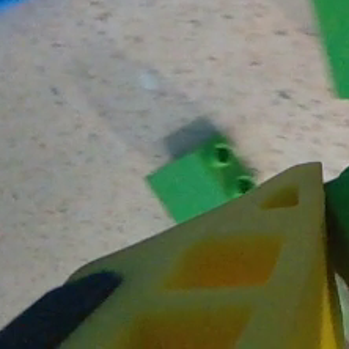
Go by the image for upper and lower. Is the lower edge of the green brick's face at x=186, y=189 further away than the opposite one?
Yep.
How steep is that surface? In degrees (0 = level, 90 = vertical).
1 degree.
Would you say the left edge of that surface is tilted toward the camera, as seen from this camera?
Nope.
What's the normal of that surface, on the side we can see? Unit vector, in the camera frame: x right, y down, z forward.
[-0.67, 0.52, -0.53]
